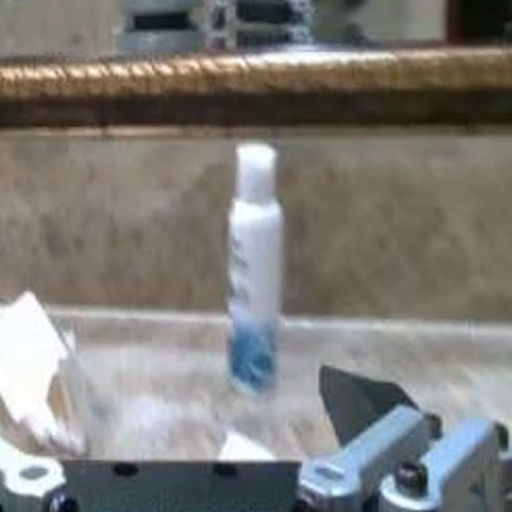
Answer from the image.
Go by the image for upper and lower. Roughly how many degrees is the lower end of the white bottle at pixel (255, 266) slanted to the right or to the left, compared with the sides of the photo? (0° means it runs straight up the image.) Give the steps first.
Ends: lower (254, 391); upper (256, 144)
Result: 0°
